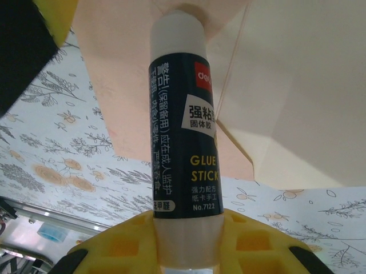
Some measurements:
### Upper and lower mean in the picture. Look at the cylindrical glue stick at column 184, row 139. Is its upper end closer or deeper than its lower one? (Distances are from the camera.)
Deeper.

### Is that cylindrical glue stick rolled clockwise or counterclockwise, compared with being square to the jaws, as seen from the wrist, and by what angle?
Counterclockwise by 3°.

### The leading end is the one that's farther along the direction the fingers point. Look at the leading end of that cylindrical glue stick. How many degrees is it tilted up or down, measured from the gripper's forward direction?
Up by 56°.

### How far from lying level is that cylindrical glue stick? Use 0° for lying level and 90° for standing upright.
51°.

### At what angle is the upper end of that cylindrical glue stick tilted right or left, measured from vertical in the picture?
Left by 4°.

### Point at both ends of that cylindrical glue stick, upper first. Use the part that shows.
column 176, row 11 and column 192, row 269

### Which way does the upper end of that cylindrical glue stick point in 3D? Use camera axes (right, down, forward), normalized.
x=-0.06, y=-0.99, z=0.16

